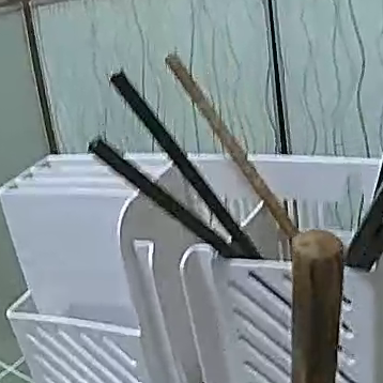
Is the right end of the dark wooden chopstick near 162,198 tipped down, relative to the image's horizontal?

Yes

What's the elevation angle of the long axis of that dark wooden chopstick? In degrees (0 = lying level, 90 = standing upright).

52°

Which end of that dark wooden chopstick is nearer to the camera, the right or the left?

The left end

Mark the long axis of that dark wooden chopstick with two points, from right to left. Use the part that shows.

233,256 and 91,141

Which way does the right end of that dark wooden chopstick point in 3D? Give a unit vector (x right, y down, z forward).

[0.70, 0.59, 0.40]

